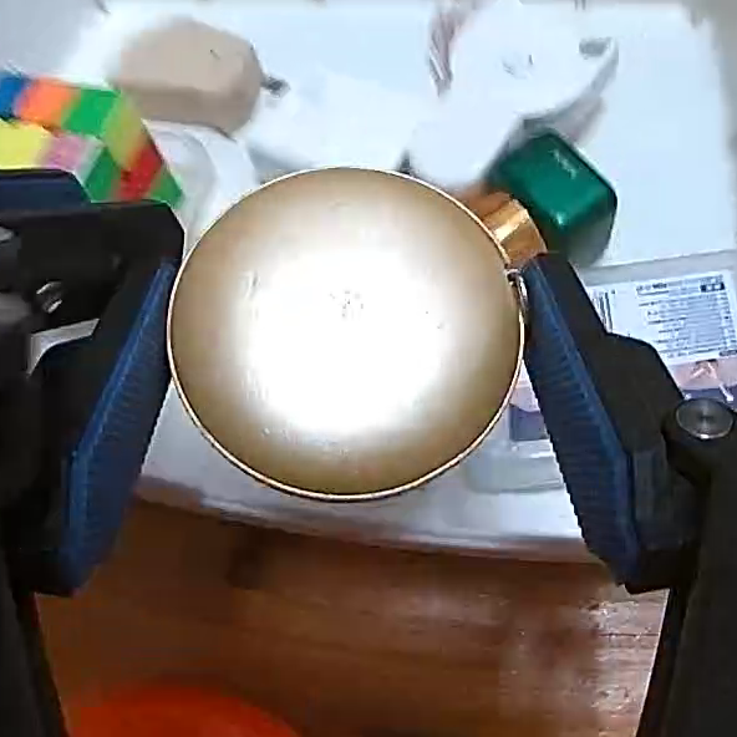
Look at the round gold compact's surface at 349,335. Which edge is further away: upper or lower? upper
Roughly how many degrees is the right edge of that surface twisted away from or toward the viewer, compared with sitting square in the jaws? toward by 1°
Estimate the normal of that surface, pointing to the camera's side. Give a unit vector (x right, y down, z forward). x=0.01, y=-0.17, z=-0.98
